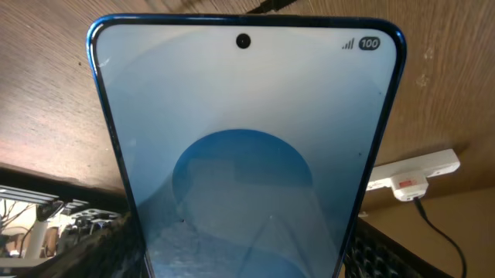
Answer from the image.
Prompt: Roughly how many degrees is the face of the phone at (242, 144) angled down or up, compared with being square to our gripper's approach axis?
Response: Down by 2°.

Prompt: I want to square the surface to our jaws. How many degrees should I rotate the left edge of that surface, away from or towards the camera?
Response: Turn it towards the camera by 3°.

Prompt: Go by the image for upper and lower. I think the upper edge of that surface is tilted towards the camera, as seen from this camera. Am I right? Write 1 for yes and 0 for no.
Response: 1

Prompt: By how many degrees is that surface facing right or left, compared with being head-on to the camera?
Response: Left by 5°.

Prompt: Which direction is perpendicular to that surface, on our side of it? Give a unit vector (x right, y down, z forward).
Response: [-0.05, 0.46, -0.88]

